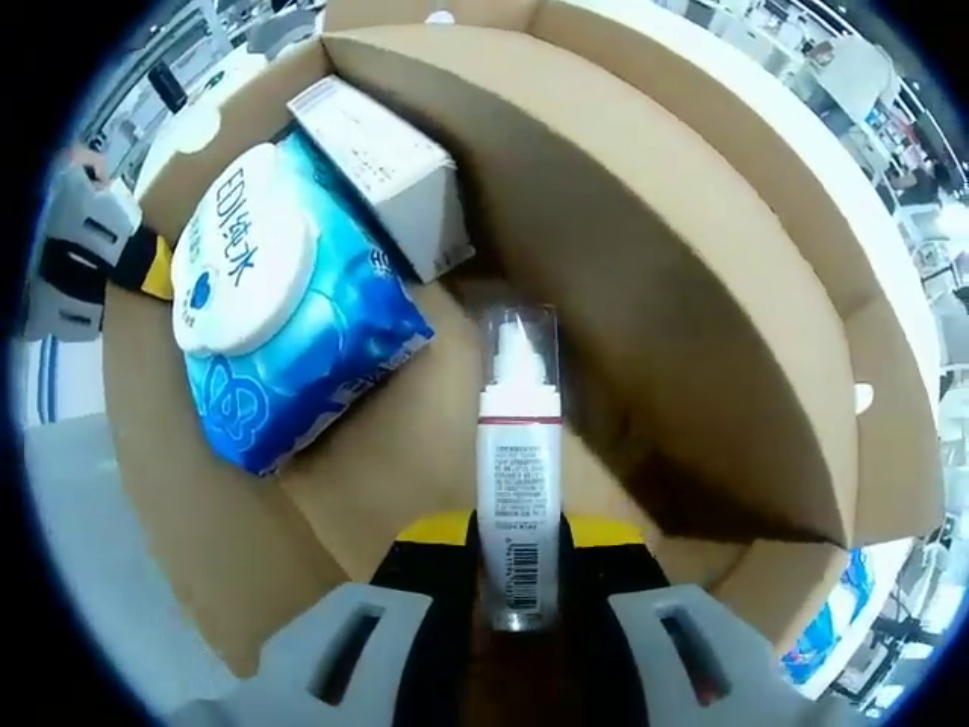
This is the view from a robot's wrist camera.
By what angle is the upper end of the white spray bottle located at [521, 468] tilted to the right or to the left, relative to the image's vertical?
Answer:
to the right by 1 deg
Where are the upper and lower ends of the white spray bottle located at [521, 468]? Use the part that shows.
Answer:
[523, 301] and [516, 632]
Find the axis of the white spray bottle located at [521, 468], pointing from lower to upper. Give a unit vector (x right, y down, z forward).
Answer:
(0.04, -0.97, 0.25)
